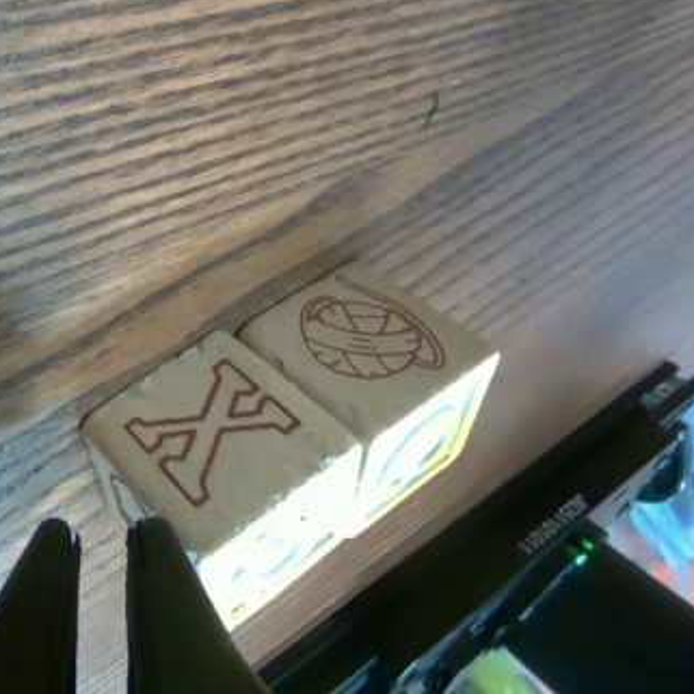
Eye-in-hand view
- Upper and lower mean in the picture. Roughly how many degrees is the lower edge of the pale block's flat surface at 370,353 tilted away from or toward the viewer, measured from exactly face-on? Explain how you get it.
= Normal (right, down, forward): [0.19, -0.64, -0.74]
Result: 40° toward the viewer
